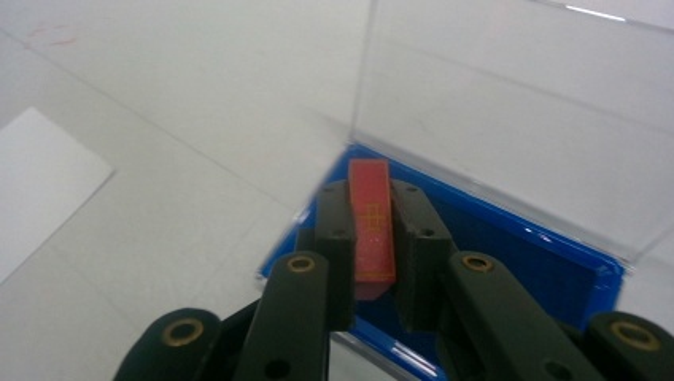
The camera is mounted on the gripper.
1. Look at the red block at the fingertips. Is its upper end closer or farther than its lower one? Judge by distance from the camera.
Farther
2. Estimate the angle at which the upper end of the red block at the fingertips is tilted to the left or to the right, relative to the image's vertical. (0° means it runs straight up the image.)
Left by 4 degrees
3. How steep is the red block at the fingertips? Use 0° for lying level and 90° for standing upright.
1 degree
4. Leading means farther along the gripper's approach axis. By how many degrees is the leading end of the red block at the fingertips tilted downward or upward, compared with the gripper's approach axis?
Up by 43 degrees
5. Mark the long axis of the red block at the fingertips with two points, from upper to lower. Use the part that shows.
x=367, y=158 and x=378, y=299
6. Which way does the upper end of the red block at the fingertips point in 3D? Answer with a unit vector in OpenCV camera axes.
[-0.02, -0.88, 0.48]
